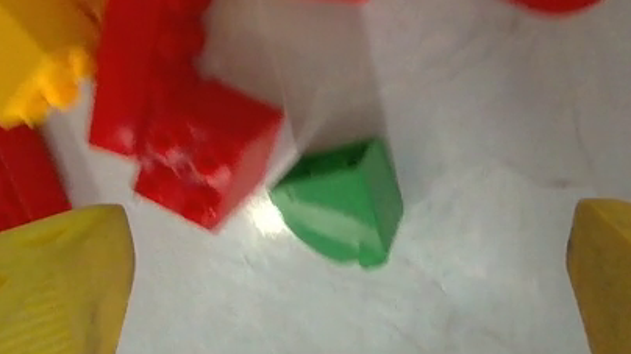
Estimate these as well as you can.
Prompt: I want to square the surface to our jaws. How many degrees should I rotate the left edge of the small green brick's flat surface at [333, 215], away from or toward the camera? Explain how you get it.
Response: Normal (right, down, forward): x=-0.28, y=0.36, z=-0.89
Line between the fingertips: x=1.00, y=0.00, z=-0.05
Result: Turn it toward the camera by 14 deg.

